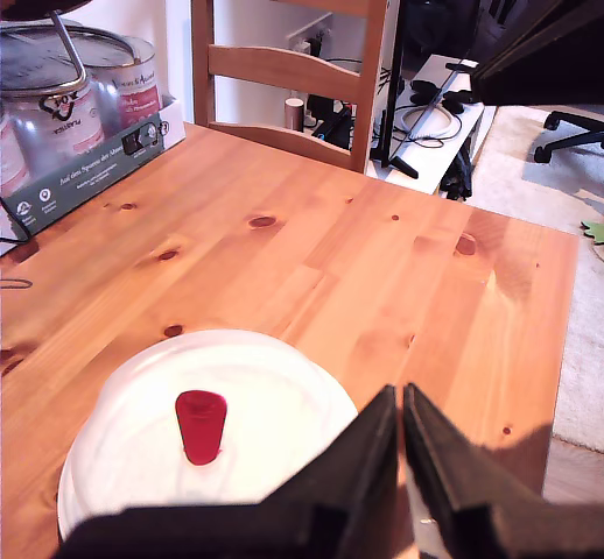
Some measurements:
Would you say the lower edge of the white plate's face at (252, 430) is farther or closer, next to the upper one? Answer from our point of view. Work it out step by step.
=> Normal (right, down, forward): (0.02, -0.71, -0.71)
Result: closer
